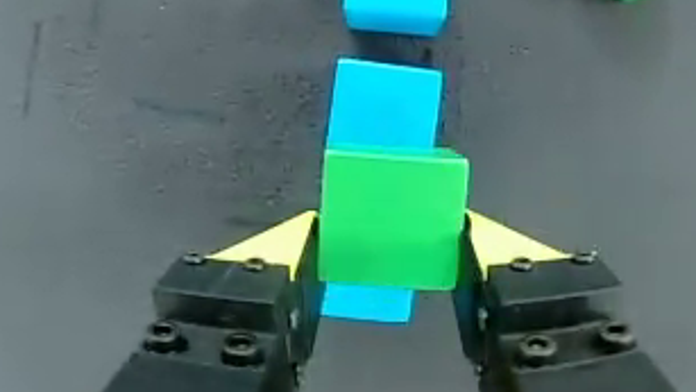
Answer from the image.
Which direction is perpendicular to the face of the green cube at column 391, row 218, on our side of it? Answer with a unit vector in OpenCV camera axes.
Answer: [-0.08, 0.09, -0.99]
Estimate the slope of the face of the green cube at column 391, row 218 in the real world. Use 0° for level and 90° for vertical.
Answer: 5 deg.
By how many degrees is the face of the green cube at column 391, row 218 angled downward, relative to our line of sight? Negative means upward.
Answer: 8
